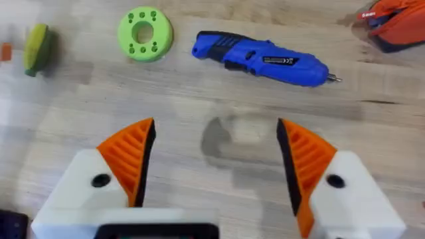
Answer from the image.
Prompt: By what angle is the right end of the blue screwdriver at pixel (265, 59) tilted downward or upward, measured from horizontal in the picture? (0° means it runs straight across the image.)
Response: 16° downward

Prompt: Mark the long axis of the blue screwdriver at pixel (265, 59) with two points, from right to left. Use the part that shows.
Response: (341, 81) and (194, 39)

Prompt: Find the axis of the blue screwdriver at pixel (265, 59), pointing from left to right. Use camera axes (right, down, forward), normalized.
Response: x=0.94, y=0.31, z=-0.14

